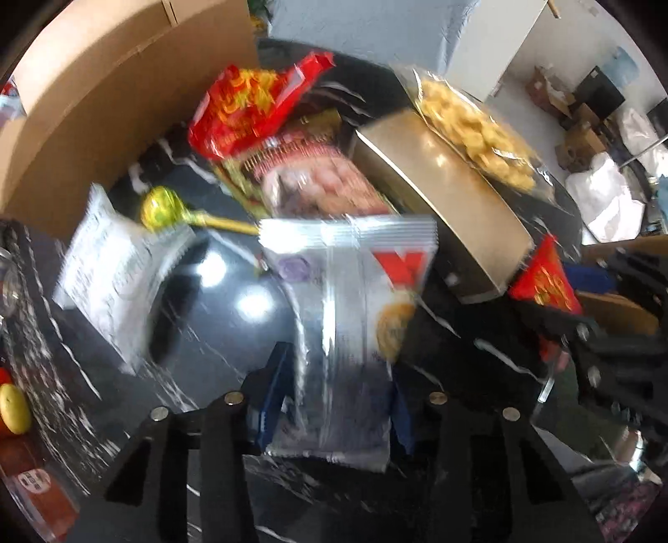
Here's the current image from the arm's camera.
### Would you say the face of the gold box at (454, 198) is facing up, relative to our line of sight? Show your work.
Normal (right, down, forward): (0.07, -0.23, -0.97)
Result: Yep.

